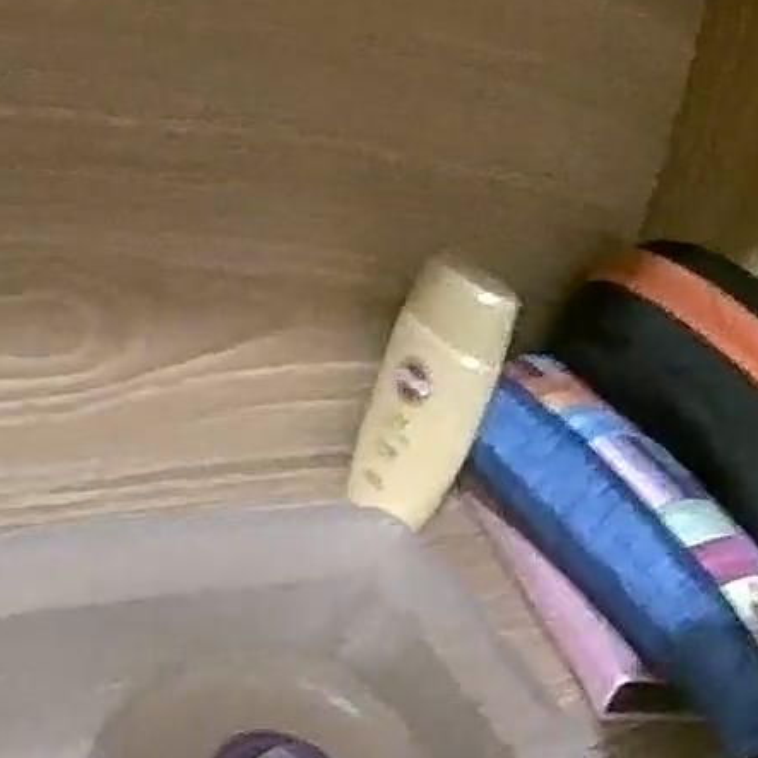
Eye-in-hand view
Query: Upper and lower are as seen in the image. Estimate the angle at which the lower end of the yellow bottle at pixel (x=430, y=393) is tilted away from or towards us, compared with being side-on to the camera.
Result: 21° away from us.
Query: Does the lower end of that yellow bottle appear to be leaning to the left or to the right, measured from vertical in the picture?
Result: To the left.
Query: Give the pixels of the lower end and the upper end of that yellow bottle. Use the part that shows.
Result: (x=388, y=520) and (x=468, y=266)
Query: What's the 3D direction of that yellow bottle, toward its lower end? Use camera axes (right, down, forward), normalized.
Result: x=-0.29, y=0.89, z=0.35
